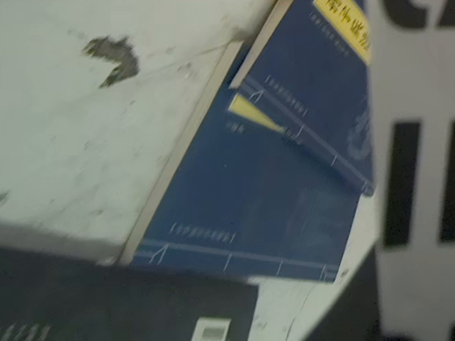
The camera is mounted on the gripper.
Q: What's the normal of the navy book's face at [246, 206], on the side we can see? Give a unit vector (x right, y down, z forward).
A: (0.61, 0.15, -0.78)
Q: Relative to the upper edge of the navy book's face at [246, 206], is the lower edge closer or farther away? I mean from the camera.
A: Farther away.
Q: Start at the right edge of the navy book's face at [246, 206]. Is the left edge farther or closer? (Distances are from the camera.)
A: Closer.
